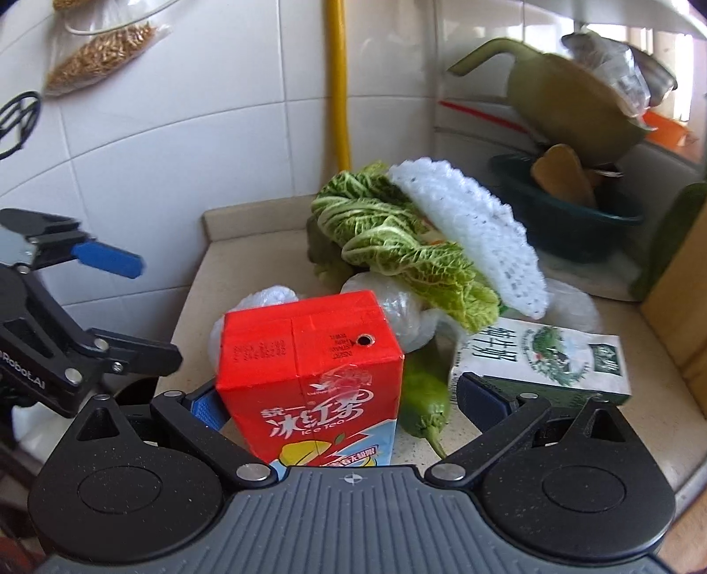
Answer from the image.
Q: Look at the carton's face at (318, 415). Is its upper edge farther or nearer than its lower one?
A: nearer
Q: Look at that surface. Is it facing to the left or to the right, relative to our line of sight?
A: right
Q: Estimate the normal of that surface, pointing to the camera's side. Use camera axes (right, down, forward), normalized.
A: [0.24, 0.53, -0.81]
